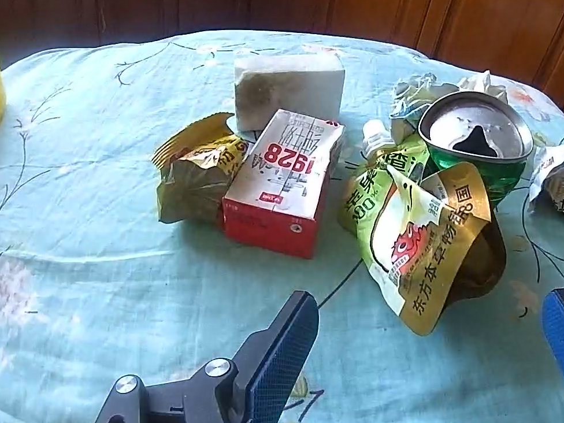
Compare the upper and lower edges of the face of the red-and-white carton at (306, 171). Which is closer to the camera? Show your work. Normal (right, down, forward): [0.00, -0.66, -0.75]
Result: lower
